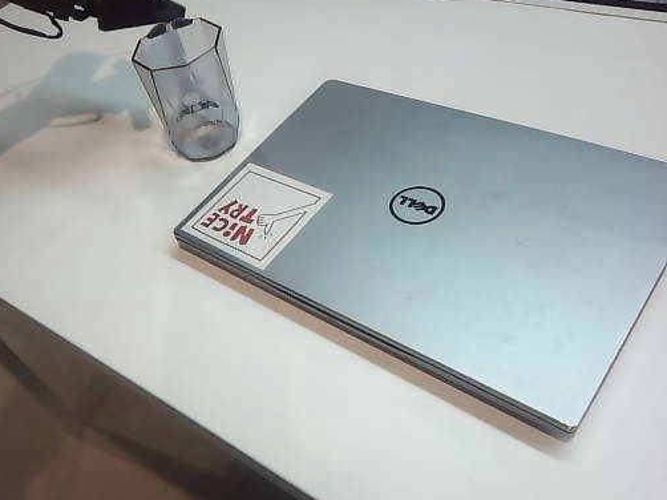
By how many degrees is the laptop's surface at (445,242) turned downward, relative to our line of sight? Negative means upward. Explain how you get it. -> Normal (right, down, forward): [-0.11, -0.66, -0.74]
Result: -42
